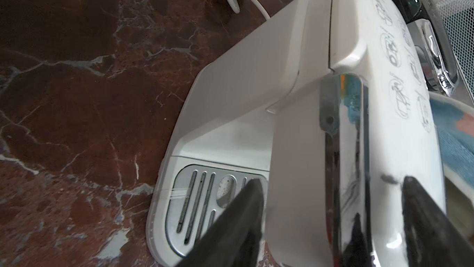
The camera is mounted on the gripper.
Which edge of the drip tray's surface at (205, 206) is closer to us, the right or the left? Left.
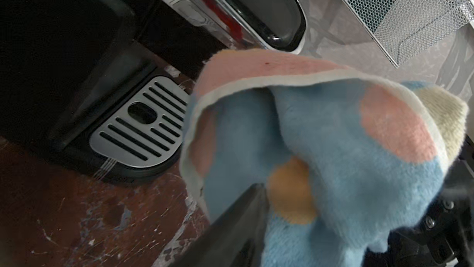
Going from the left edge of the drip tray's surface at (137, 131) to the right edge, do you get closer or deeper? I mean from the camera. Deeper.
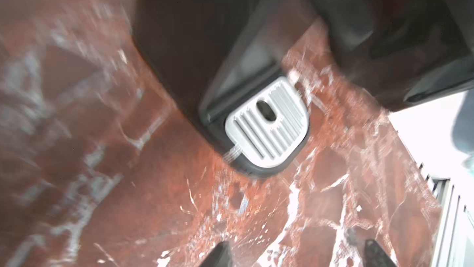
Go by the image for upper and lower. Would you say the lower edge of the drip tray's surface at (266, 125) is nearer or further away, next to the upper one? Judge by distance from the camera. Nearer.
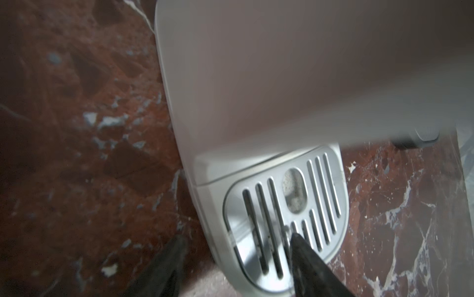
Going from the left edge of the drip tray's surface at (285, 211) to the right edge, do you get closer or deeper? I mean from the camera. Deeper.
